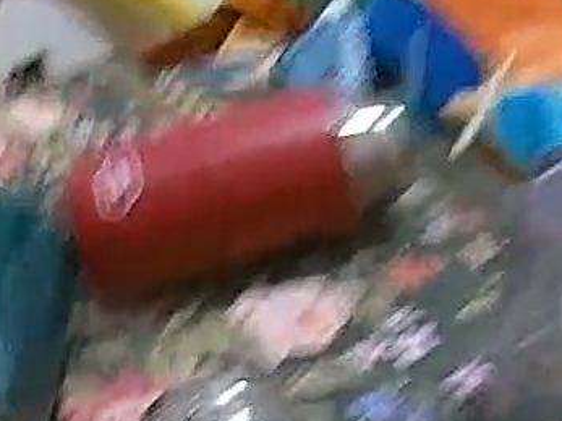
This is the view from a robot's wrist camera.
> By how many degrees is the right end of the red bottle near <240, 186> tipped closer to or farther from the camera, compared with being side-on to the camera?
farther from the camera by 4°
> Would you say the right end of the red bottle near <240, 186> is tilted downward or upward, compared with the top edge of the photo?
upward
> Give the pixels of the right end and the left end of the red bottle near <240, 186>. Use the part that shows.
<411, 141> and <72, 240>
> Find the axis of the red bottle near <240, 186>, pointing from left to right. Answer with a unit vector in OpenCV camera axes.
x=0.96, y=-0.26, z=0.09
